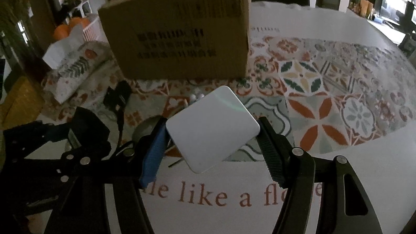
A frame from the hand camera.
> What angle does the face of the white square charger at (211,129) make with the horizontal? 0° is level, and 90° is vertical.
13 deg
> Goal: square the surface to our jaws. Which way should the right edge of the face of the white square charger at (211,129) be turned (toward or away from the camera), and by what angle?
Turn it 3 deg away from the camera
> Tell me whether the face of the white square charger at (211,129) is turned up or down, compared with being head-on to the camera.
Up
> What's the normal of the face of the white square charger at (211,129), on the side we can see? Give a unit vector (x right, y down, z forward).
[-0.06, -0.36, -0.93]
